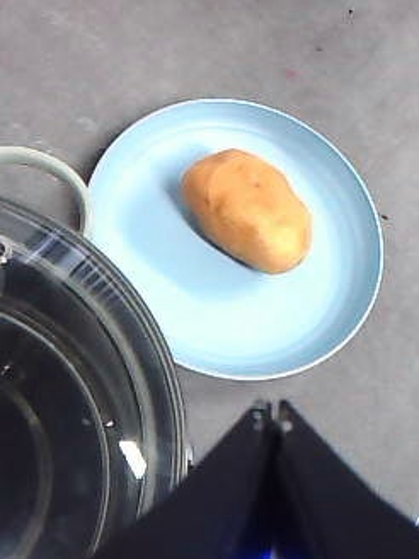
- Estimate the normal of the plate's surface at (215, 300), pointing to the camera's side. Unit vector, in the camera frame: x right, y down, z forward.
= x=0.17, y=-0.35, z=-0.92
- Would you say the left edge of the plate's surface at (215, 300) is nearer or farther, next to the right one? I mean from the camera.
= Nearer
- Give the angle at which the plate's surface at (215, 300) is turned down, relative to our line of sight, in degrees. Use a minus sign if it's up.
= -19
